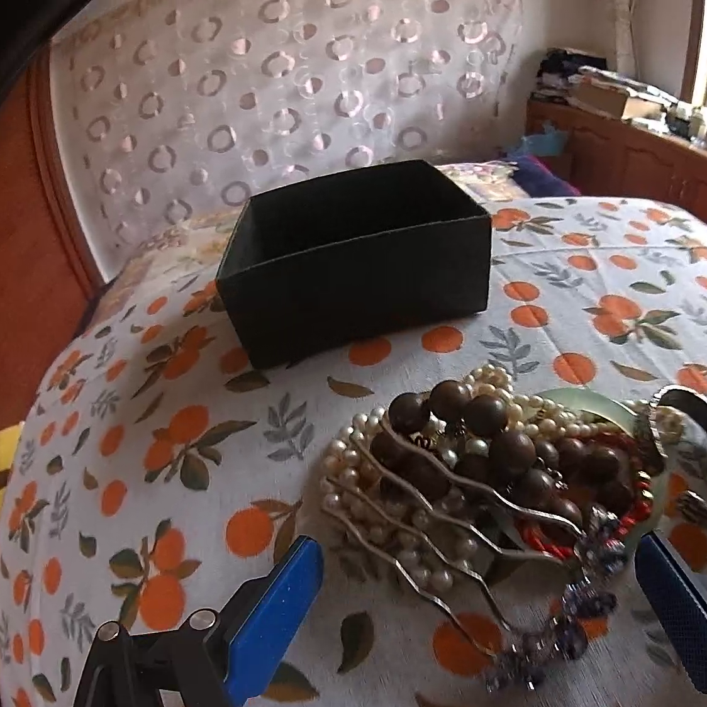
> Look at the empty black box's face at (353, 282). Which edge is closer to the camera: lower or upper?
upper
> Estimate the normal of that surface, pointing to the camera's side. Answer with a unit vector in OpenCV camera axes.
[0.17, 0.64, -0.75]
